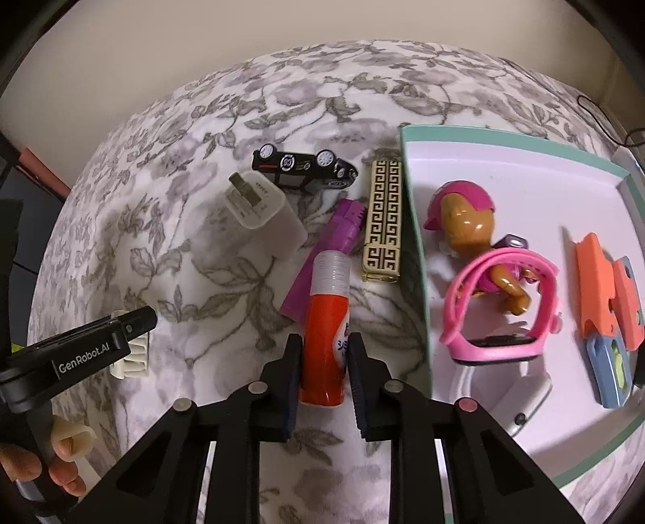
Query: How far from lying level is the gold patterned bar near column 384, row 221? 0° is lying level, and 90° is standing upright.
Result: 0°
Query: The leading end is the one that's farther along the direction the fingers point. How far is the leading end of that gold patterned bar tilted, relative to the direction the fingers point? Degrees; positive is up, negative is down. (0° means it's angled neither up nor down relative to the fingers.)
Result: 58
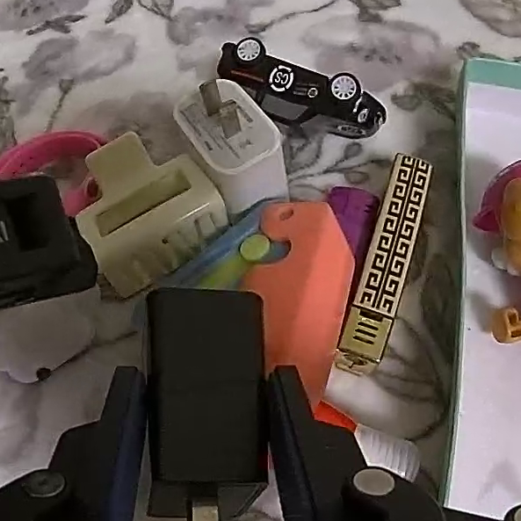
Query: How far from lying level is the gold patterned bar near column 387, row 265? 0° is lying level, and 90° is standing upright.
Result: 1°
